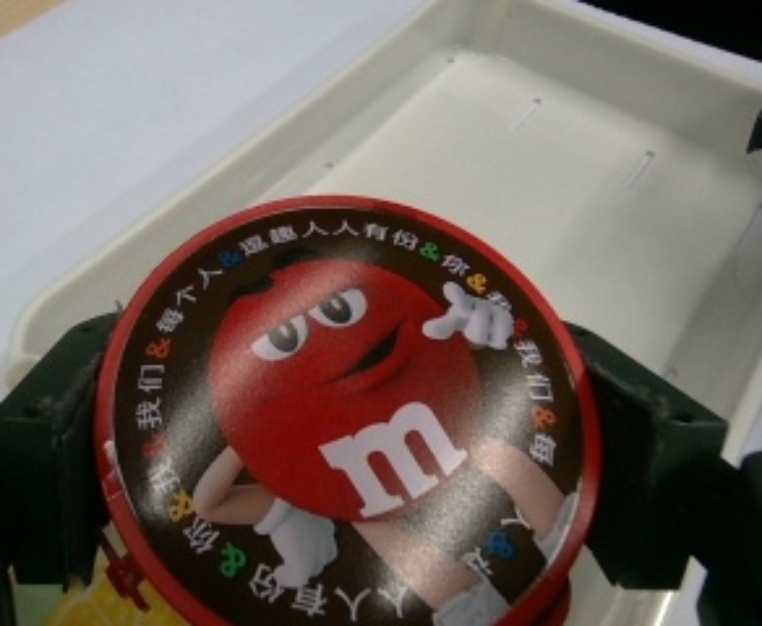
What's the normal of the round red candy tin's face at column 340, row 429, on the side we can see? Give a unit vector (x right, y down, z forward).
x=0.21, y=-0.42, z=-0.88
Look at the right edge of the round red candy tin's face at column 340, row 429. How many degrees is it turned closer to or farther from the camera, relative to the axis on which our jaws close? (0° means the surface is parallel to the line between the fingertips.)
3° farther
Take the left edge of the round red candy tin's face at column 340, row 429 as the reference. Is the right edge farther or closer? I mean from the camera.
farther
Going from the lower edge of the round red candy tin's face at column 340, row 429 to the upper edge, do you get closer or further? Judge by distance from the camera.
further
